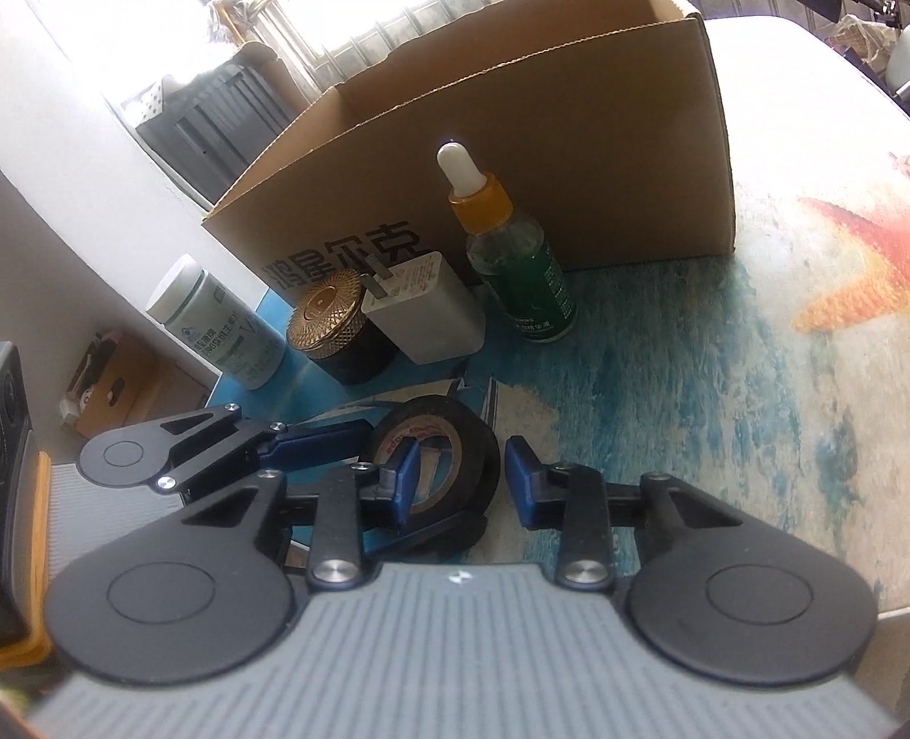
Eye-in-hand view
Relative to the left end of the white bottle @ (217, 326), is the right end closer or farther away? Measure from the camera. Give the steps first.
Ends: right (272, 374); left (164, 276)
Axis, left to right (right, down, forward): [0.46, 0.56, 0.69]
Result: farther away
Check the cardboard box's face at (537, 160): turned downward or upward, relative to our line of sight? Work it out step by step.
Normal (right, down, forward): [-0.25, 0.87, -0.43]
Result: downward
